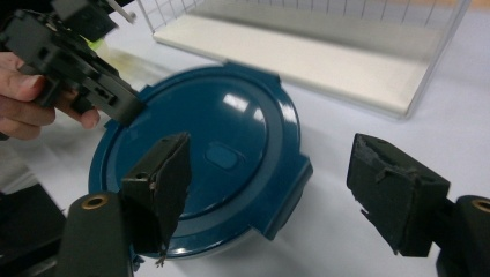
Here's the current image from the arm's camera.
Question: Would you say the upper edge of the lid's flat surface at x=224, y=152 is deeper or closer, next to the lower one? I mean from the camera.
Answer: Deeper

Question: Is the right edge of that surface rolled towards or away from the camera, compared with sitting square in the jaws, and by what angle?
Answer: Towards the camera by 15 degrees

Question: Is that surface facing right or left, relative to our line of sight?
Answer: Left

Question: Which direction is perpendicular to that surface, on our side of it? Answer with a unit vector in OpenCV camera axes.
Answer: [-0.25, -0.57, -0.78]

